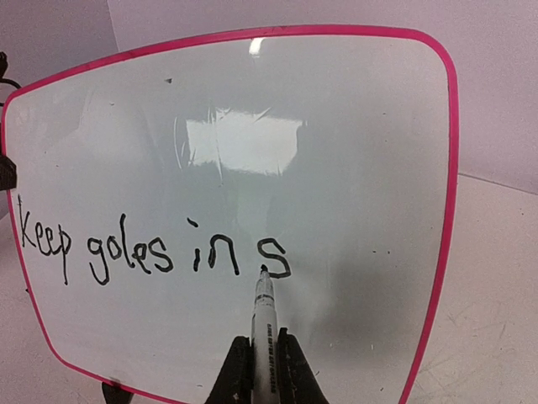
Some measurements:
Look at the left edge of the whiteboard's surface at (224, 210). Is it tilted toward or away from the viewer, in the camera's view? Away from the viewer.
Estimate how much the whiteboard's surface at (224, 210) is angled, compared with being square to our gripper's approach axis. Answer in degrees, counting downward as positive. -14
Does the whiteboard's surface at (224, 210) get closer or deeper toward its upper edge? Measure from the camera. Closer.
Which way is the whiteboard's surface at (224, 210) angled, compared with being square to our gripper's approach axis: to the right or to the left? To the left.
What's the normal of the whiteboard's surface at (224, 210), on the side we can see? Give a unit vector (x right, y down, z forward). x=-0.15, y=0.21, z=-0.97
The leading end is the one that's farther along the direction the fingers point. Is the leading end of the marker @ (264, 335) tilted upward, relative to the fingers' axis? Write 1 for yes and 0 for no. 0
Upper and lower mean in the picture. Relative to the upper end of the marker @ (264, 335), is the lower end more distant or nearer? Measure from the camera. Nearer.
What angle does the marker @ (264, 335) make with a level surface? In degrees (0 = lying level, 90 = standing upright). 31 deg.
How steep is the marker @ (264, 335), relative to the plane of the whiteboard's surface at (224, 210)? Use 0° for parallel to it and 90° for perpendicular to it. 80 deg.
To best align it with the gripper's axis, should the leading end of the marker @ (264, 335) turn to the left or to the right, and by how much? Turn it to the left by 1 deg.
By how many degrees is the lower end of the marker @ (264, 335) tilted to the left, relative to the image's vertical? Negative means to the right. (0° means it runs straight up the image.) 0
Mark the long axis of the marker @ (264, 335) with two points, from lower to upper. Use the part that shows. (264, 403) and (265, 268)
